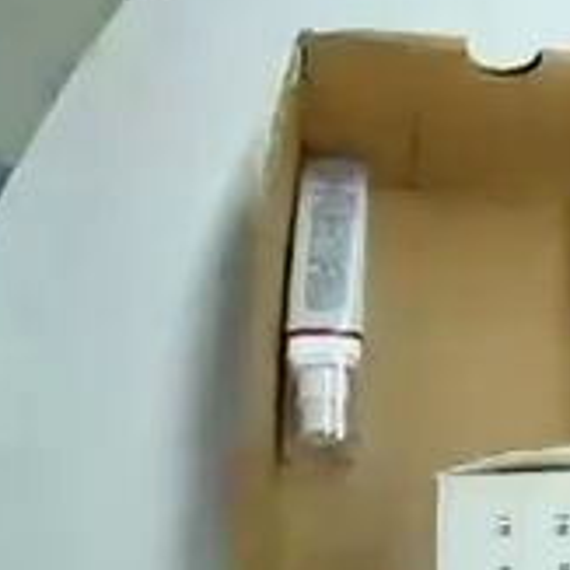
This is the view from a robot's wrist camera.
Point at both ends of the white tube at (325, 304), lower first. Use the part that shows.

(318, 448) and (337, 161)

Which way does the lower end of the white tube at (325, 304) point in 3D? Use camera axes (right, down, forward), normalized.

(-0.07, 0.90, -0.44)

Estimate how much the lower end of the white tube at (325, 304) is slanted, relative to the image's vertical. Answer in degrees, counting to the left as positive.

4

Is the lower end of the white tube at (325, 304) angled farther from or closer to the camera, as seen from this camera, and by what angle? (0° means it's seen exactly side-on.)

Closer by 25 deg

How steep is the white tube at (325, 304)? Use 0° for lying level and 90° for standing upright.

4 deg

